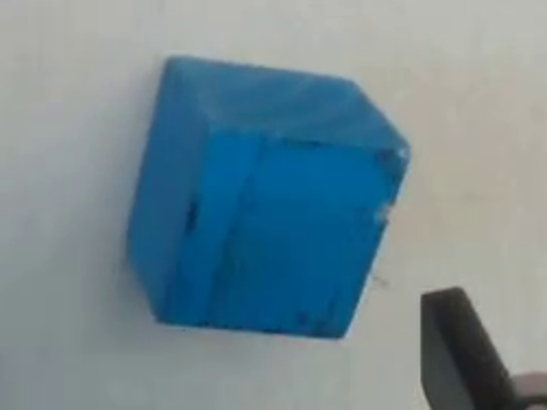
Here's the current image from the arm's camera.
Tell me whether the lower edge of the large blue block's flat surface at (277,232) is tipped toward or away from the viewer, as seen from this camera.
away
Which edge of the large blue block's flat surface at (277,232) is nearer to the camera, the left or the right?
left
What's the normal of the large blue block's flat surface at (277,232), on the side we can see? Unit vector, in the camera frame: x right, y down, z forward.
[0.23, 0.39, -0.89]
